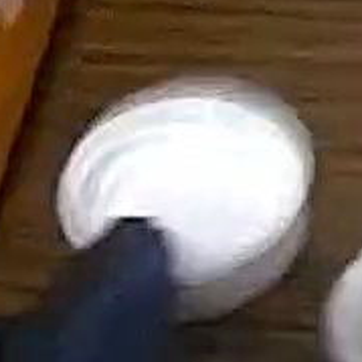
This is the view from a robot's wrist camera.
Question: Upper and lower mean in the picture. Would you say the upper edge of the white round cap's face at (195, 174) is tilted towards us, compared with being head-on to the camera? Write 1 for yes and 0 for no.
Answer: 0

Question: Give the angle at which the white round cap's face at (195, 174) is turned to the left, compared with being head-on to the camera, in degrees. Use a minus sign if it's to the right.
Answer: 11

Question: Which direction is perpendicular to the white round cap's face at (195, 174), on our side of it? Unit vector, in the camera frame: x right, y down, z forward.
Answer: [-0.16, -0.59, -0.79]

